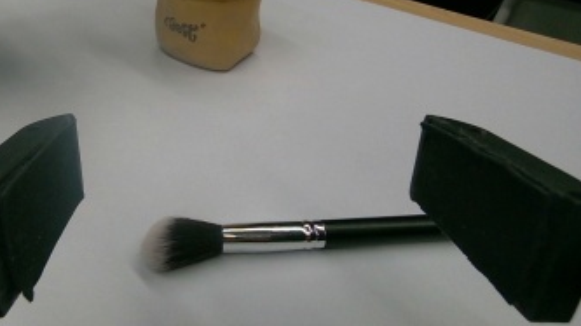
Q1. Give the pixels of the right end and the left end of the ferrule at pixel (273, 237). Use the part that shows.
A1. (326, 234) and (223, 240)

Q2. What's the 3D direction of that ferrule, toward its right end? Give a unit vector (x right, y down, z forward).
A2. x=0.96, y=-0.06, z=0.26

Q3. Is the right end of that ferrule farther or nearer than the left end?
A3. Farther.

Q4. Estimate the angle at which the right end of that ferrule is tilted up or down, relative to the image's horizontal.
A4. 3 degrees up.

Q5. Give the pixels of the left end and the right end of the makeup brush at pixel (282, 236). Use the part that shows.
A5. (142, 246) and (438, 225)

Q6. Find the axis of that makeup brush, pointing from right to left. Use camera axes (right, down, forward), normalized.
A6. x=-0.96, y=0.06, z=-0.28

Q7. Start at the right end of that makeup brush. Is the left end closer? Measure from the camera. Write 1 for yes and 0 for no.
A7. 1

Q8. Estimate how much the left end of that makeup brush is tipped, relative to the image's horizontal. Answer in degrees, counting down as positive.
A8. 4

